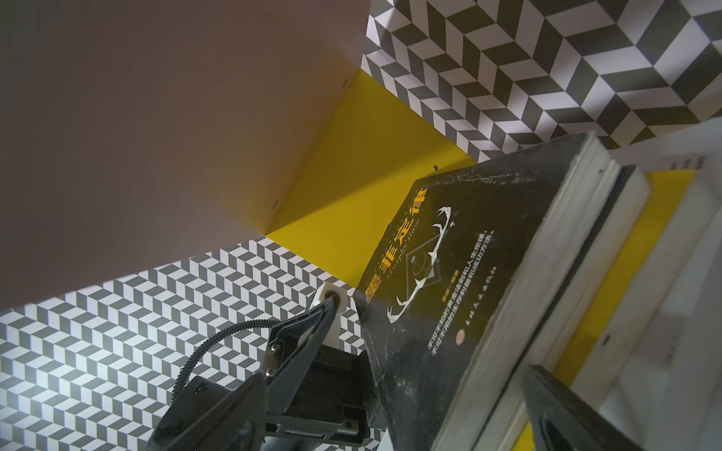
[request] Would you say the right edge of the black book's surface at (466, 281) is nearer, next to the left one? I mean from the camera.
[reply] Yep.
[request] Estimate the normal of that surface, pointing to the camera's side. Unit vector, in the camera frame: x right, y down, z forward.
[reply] x=-0.87, y=-0.48, z=-0.12
